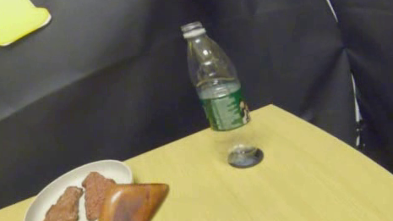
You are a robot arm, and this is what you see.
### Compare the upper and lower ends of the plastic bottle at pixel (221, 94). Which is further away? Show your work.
Ends: upper (190, 23); lower (242, 168)
Axis, lower to upper (right, down, forward): x=-0.30, y=-0.93, z=-0.21
Result: the lower end

